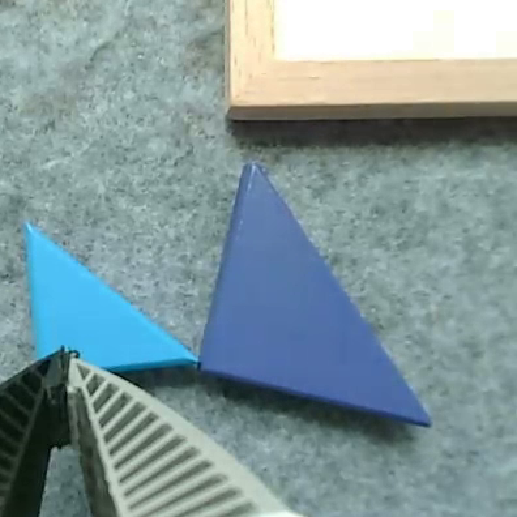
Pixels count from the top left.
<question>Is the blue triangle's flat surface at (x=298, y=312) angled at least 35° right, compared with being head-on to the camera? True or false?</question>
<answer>False.</answer>
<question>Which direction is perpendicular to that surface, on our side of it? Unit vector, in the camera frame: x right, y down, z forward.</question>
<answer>(0.17, -0.12, -0.98)</answer>
